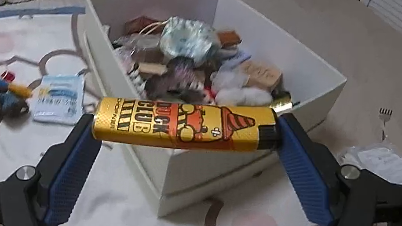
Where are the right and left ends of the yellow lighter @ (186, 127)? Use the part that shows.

(280, 130) and (93, 117)

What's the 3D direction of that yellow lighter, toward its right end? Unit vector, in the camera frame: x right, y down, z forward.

[0.99, 0.07, 0.08]

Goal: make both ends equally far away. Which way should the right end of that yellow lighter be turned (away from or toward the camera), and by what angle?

turn it 2 deg toward the camera

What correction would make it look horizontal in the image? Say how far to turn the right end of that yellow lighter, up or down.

turn it 4 deg up

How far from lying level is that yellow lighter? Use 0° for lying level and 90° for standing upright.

5 deg

